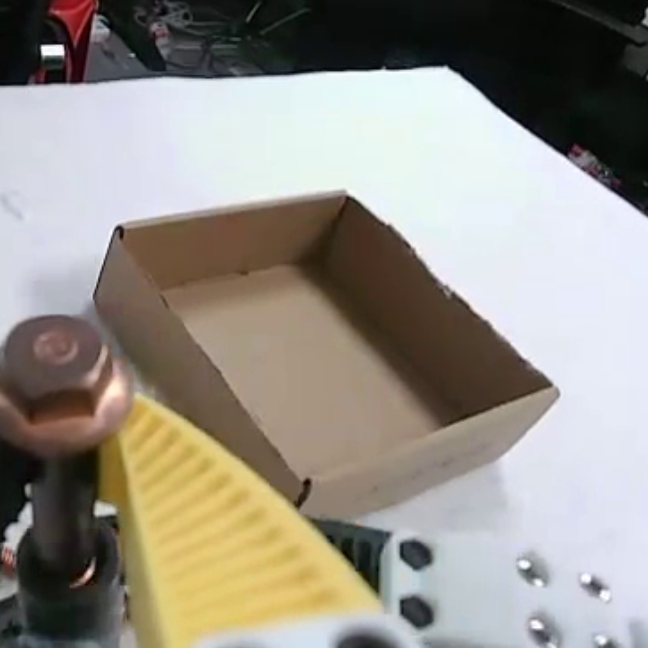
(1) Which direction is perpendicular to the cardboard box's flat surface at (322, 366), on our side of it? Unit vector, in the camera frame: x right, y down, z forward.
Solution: (0.39, -0.69, -0.61)
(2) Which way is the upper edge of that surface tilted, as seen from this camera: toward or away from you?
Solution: away from me
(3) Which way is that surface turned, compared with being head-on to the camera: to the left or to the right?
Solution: to the right
